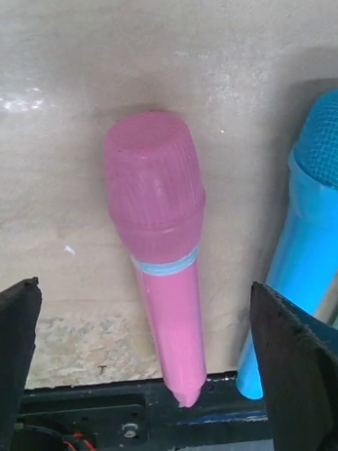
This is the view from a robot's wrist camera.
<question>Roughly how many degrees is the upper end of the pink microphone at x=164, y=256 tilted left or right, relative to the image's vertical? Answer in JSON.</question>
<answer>{"direction": "left", "degrees": 9}</answer>
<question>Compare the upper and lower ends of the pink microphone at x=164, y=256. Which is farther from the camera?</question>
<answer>lower</answer>
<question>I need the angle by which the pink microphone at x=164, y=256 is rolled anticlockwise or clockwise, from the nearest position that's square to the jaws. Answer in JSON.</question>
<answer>{"direction": "anticlockwise", "degrees": 6}</answer>
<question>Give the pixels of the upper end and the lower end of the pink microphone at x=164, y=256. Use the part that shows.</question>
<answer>x=143, y=112 and x=187, y=406</answer>
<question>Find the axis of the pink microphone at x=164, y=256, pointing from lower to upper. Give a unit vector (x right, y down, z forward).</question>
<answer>[-0.10, -0.72, -0.68]</answer>
